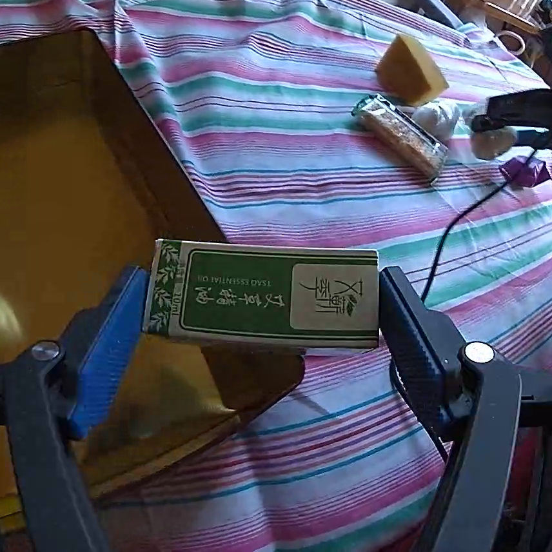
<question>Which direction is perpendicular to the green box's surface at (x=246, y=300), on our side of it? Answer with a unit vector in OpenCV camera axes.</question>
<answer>[-0.02, -0.28, -0.96]</answer>
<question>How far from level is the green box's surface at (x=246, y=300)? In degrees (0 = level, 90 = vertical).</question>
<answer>22 degrees.</answer>
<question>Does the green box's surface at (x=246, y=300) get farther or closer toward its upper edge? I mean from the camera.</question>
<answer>Farther.</answer>
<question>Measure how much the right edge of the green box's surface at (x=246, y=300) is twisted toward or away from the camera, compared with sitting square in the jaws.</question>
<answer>Toward the camera by 4 degrees.</answer>
